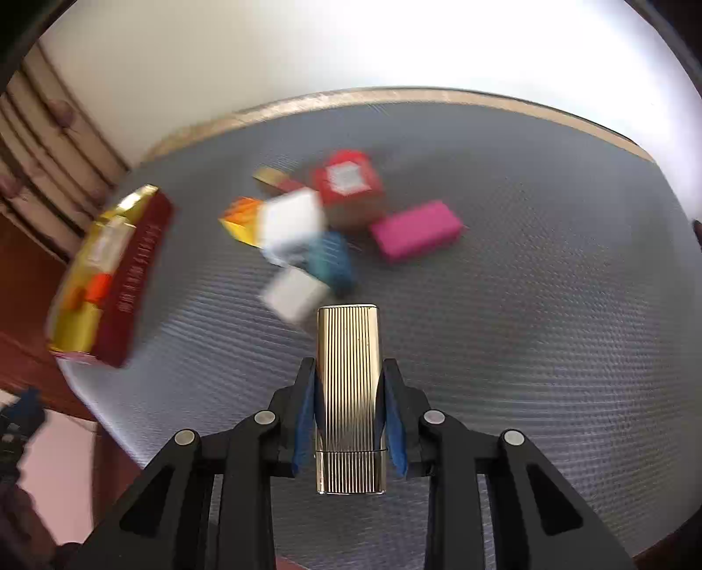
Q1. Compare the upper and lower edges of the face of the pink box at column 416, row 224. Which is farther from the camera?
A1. the upper edge

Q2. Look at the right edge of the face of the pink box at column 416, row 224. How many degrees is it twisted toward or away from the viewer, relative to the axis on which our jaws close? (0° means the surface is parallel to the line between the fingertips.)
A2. 12° toward the viewer

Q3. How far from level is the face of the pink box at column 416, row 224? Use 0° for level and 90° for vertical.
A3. 5°

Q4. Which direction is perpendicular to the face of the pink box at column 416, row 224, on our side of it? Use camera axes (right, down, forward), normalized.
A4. [-0.20, -0.39, -0.90]

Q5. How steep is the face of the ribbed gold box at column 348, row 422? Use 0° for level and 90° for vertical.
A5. 10°

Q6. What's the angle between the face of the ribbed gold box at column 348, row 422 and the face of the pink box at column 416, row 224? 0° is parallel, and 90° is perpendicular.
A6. 9°

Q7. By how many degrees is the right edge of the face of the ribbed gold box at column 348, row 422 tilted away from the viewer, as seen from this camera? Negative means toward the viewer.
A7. -3

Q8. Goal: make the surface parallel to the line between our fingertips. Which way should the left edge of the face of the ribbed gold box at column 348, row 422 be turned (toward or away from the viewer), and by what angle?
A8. turn it 3° toward the viewer

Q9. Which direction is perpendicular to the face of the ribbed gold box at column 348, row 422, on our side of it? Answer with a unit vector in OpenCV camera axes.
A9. [-0.04, -0.43, -0.90]

